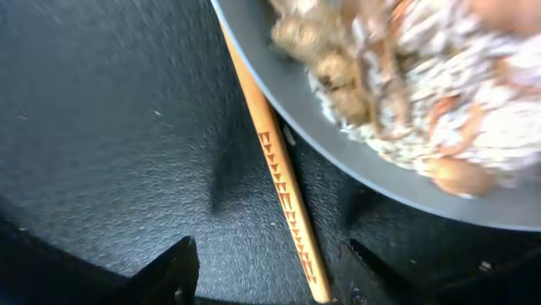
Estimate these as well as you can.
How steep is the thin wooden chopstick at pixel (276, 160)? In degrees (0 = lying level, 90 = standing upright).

3°.

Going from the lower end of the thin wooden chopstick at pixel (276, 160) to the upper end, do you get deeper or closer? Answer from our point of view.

Closer.

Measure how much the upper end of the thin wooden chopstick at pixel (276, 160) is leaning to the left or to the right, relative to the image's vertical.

20° left.

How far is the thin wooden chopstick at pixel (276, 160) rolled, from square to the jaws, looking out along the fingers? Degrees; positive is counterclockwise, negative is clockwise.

20

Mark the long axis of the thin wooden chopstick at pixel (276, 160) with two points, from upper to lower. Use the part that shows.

(226, 24) and (327, 302)

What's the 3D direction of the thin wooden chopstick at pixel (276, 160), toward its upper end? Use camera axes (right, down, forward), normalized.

x=-0.33, y=-0.89, z=-0.31

